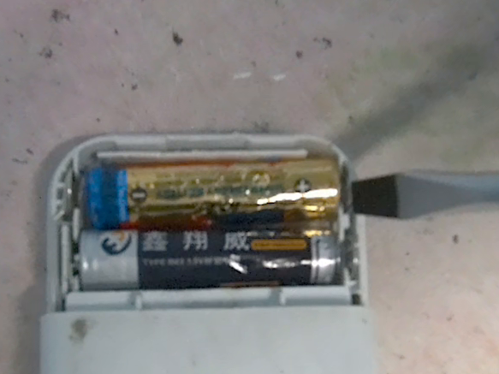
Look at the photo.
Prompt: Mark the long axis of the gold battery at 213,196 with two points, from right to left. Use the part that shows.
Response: 341,195 and 84,197

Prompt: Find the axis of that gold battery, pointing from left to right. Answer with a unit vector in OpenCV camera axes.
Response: (0.99, 0.00, 0.12)

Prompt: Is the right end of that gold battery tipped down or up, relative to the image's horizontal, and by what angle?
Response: 0°

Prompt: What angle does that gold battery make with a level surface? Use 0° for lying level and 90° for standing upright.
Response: 1°

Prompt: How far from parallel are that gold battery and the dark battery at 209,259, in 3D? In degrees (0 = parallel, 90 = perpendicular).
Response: 1°

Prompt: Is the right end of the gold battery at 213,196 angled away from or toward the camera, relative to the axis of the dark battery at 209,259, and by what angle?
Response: 1° toward the camera

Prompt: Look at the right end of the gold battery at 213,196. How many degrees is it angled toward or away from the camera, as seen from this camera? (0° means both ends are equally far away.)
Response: 4° away from the camera

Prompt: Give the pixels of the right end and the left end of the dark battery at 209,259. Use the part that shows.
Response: 338,258 and 79,260

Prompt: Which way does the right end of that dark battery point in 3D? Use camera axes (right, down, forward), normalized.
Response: (0.99, 0.01, 0.13)

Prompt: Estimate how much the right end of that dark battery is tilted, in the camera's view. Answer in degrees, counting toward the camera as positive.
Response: -4

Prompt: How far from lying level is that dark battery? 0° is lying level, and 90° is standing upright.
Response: 0°

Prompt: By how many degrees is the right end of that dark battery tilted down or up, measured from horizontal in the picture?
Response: 0°

